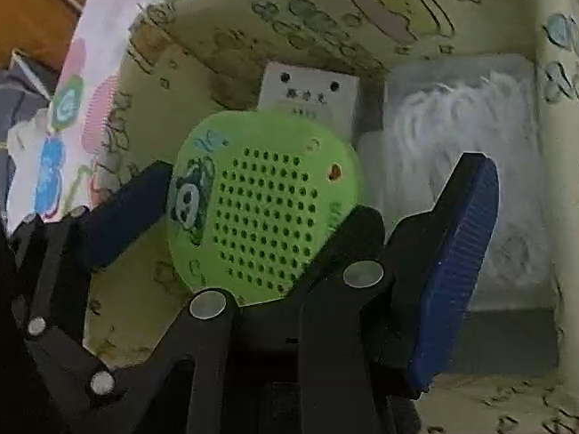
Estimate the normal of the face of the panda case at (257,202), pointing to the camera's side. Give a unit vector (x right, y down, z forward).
[-0.60, -0.10, -0.79]
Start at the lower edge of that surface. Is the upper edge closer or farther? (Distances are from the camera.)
Farther
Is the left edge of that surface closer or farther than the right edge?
Farther
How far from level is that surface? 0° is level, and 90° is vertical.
6 deg
